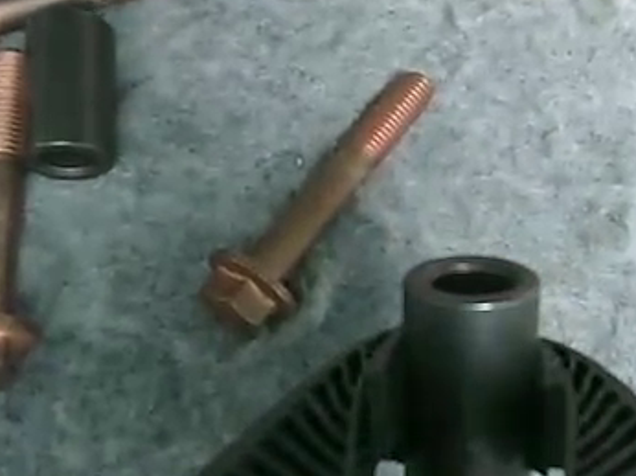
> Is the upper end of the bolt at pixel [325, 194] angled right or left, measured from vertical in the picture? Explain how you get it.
Ends: upper [421, 73]; lower [223, 323]
Result: right
